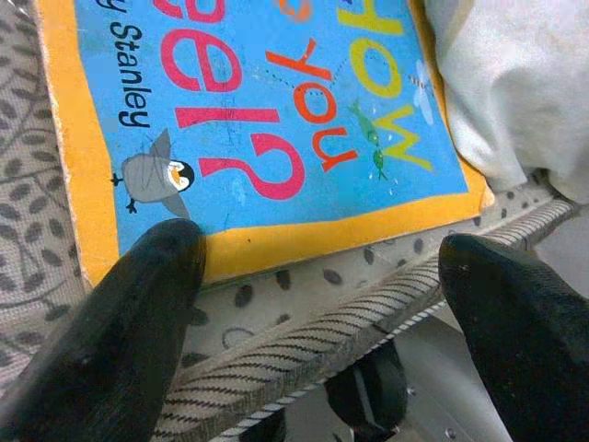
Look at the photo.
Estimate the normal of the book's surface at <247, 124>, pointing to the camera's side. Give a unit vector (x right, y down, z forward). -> (0.48, -0.20, -0.85)
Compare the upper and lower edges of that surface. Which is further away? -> Upper
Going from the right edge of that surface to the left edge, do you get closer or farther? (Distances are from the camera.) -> Closer
